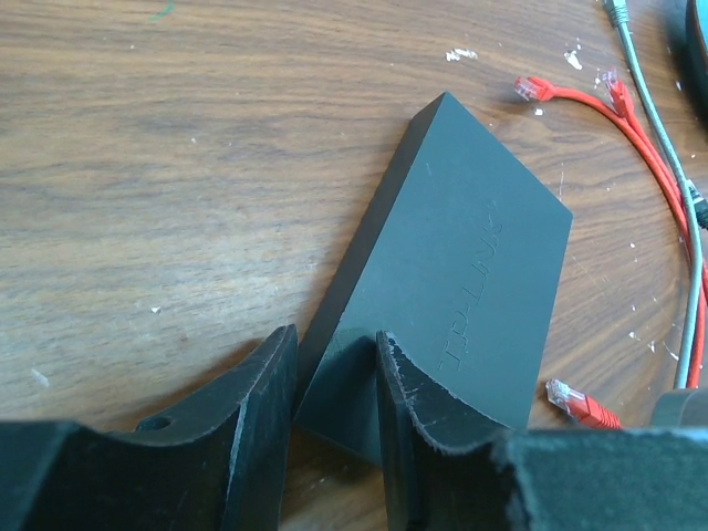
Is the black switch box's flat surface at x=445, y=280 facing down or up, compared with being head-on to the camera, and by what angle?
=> up by 14 degrees
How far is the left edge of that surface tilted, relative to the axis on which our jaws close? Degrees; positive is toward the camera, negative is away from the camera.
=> 29
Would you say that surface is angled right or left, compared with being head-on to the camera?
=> right
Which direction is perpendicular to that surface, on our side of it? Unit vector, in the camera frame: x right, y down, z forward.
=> x=0.49, y=-0.21, z=-0.85
